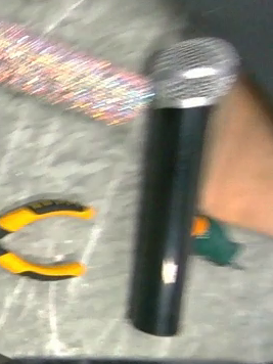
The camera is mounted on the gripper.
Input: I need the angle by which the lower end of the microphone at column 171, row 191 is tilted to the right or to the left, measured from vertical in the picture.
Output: To the left by 9 degrees.
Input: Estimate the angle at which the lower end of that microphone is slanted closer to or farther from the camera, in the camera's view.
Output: Farther from the camera by 11 degrees.
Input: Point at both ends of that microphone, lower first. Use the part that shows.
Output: column 149, row 334 and column 194, row 38
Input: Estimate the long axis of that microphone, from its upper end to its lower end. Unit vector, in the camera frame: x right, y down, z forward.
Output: [-0.09, 0.98, 0.16]
